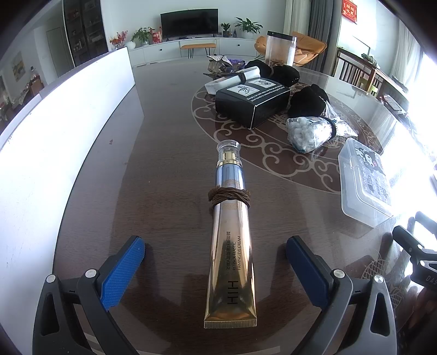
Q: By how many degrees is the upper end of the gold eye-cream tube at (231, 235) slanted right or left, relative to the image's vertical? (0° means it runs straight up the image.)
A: 1° left
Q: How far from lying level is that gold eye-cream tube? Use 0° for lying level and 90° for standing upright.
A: 1°
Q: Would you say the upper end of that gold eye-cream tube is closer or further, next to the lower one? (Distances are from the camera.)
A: Further
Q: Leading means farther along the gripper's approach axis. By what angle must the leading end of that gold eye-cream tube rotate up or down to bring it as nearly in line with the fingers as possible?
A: Turn it 40° down
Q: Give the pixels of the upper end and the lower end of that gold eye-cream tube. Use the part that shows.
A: (226, 140) and (231, 329)
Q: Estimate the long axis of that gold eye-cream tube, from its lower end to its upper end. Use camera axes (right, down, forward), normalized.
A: x=0.00, y=-0.78, z=0.62
